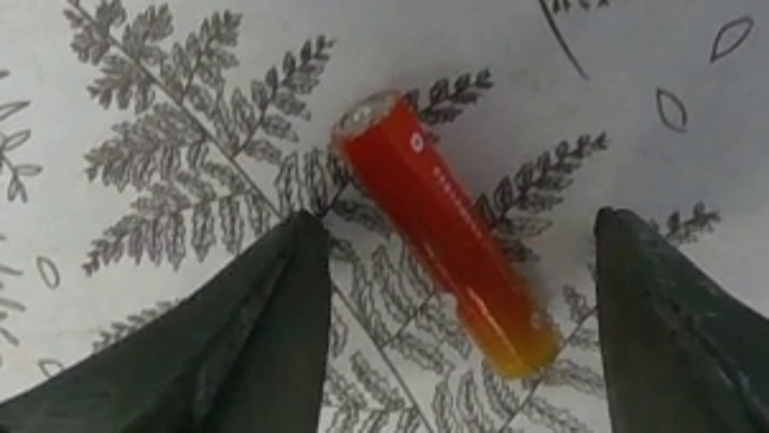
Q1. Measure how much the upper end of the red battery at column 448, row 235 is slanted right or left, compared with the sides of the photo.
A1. left by 35 deg

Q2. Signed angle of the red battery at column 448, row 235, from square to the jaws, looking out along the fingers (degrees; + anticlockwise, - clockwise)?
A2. 34

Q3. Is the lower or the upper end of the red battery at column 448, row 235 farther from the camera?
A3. lower

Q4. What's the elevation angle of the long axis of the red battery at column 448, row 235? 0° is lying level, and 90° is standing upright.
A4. 1 deg

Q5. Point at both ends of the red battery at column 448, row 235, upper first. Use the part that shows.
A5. column 357, row 104 and column 541, row 369

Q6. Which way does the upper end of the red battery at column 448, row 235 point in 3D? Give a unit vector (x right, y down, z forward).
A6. [-0.54, -0.75, -0.38]

